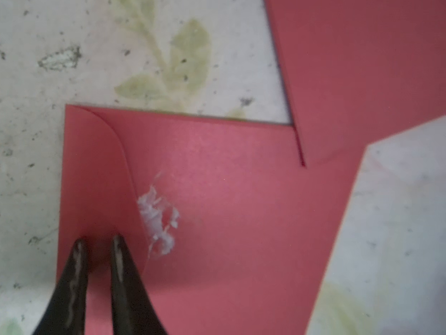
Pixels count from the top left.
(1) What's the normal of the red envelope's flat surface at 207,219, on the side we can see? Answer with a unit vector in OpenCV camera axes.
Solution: (0.42, 0.40, -0.82)
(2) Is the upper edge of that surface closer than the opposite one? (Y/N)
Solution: Y
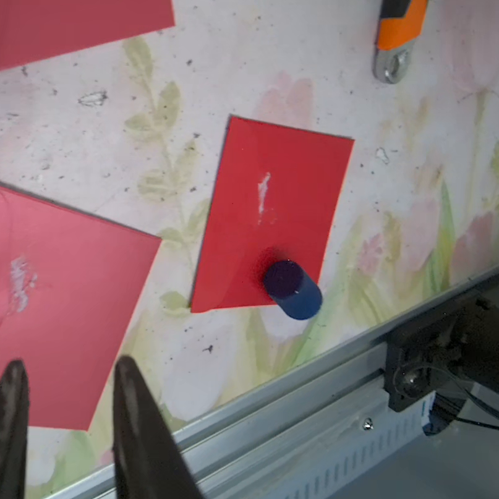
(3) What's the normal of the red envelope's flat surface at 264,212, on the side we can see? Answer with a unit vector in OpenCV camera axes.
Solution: (0.70, 0.36, -0.62)
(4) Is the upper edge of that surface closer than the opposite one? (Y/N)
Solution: Y
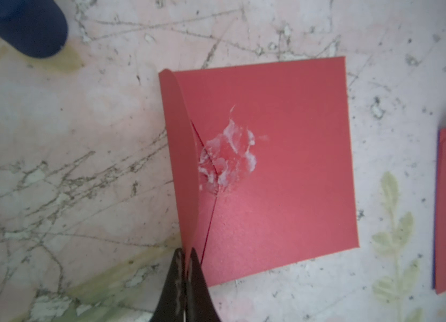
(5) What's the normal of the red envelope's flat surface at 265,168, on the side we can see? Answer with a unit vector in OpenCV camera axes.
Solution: (0.36, 0.08, -0.93)
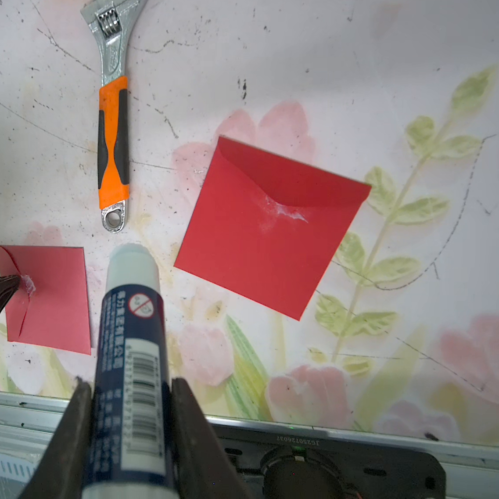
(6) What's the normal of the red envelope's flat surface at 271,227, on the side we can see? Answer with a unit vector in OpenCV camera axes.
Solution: (0.06, 0.30, -0.95)
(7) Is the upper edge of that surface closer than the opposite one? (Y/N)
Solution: Y
